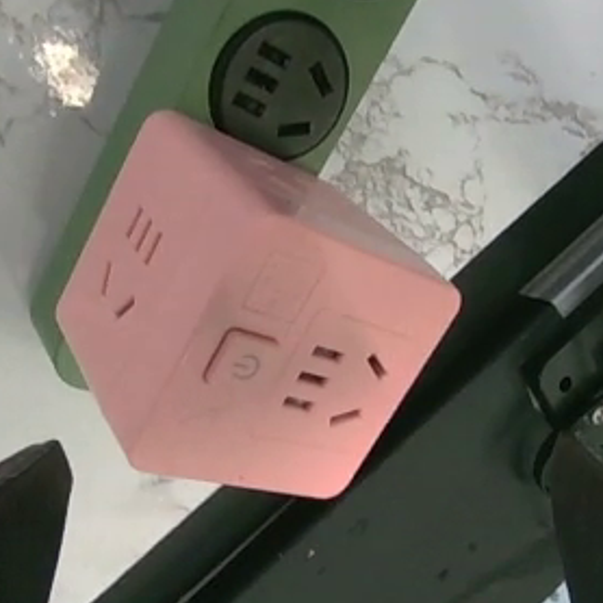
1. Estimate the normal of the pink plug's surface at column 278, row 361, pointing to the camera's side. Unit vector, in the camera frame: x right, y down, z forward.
x=0.38, y=0.45, z=-0.81
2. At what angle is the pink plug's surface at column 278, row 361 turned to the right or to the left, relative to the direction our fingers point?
To the right by 24°.
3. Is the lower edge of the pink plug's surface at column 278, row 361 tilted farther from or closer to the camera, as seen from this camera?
Farther from the camera.
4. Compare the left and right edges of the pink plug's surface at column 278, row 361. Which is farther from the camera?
The right edge.
